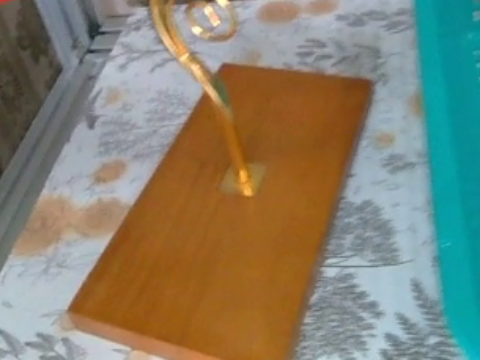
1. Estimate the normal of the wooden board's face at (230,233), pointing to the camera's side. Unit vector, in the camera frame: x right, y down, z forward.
[-0.16, -0.64, -0.75]
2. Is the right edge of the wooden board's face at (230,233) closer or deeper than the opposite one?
closer
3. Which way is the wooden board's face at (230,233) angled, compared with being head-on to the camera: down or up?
up
